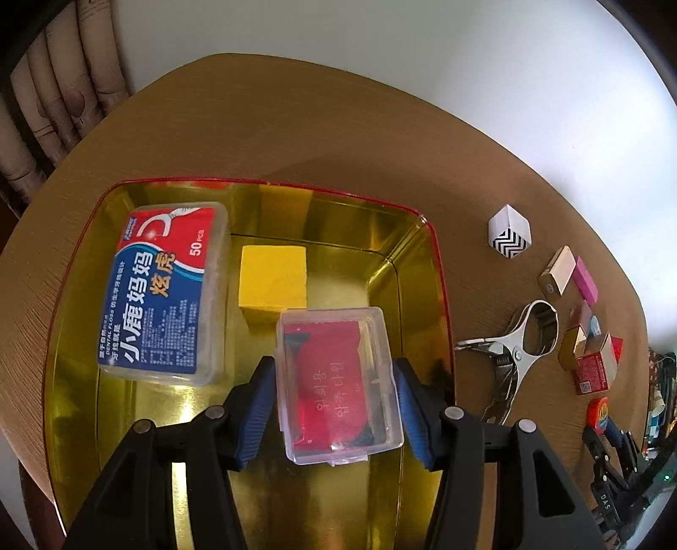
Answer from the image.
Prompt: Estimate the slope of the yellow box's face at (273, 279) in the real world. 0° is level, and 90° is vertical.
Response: 3°.

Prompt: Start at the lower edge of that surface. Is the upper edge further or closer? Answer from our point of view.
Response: Further.

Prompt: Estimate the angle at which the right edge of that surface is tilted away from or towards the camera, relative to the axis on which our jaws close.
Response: Away by 10°.

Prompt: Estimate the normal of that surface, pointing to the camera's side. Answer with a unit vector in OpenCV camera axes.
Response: (0.21, -0.37, -0.91)

